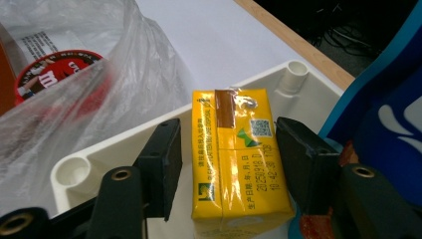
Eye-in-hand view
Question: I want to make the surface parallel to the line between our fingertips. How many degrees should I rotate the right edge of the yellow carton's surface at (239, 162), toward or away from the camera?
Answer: 0 degrees

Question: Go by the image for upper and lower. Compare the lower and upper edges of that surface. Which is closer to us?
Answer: Lower

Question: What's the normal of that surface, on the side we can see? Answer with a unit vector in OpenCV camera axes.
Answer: (0.02, -0.48, -0.88)

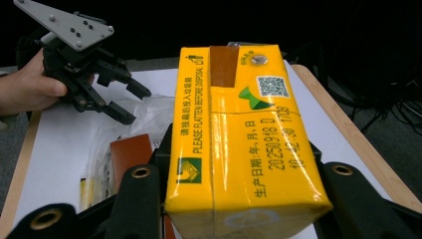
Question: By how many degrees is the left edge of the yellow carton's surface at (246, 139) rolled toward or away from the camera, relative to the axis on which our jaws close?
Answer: 3 degrees away

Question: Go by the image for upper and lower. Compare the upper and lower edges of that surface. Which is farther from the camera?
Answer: Upper

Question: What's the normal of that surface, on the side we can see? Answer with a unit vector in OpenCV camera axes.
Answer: (-0.05, -0.57, -0.82)

